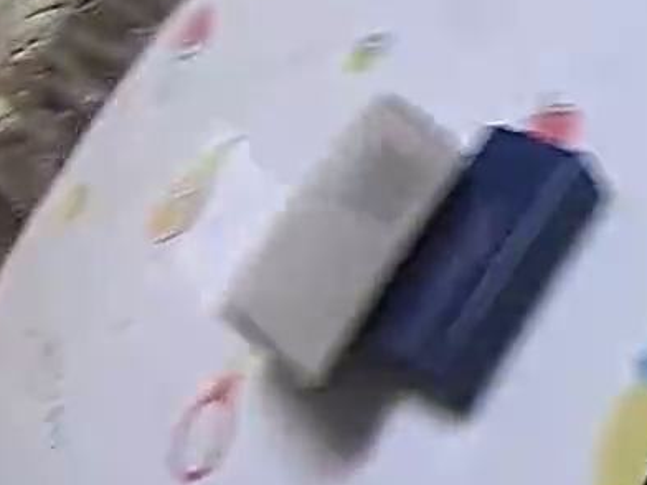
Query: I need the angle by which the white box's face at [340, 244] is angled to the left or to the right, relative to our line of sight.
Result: 8 degrees right
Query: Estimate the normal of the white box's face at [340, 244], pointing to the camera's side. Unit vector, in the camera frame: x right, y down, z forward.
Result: [0.12, -0.08, -0.99]
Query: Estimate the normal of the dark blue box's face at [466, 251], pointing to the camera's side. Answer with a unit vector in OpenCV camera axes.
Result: [-0.57, -0.54, -0.62]
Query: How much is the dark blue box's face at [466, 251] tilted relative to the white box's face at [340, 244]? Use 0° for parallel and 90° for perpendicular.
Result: 54 degrees
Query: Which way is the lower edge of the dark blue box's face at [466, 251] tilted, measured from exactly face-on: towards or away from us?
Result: towards
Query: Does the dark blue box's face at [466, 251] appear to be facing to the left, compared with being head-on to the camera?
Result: yes
